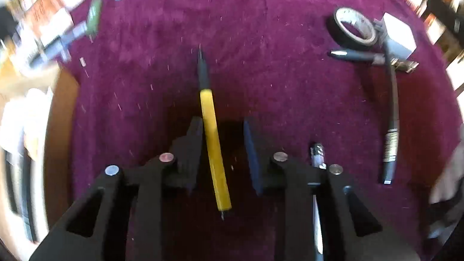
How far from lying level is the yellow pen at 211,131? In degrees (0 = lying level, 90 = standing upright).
2°.
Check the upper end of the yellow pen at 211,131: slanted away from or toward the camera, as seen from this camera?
Away from the camera.
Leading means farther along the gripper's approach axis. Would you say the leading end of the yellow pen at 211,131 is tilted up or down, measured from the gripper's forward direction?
Up.
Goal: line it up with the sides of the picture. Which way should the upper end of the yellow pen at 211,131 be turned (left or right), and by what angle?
Turn it right by 9°.
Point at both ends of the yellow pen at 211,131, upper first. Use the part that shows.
199,48 and 225,211
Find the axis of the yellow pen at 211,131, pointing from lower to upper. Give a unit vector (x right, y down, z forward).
(-0.19, -0.95, 0.26)
